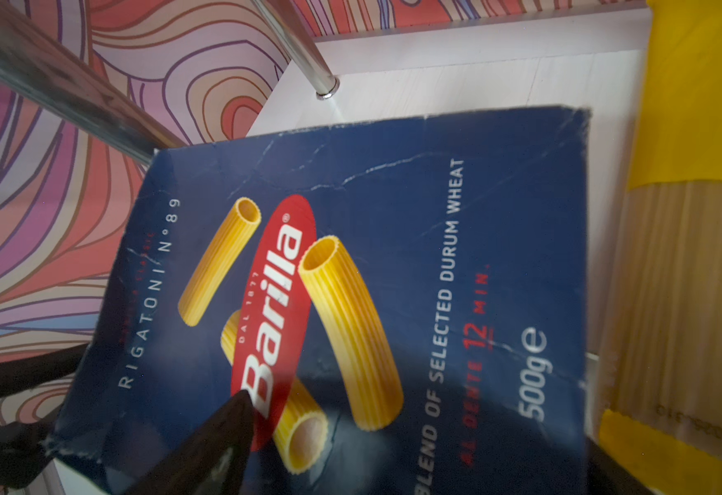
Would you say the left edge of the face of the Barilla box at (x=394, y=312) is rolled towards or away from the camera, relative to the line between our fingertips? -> Away from the camera
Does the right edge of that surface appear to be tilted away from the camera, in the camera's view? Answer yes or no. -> No
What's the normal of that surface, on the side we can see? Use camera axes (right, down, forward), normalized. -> x=-0.48, y=-0.29, z=-0.83
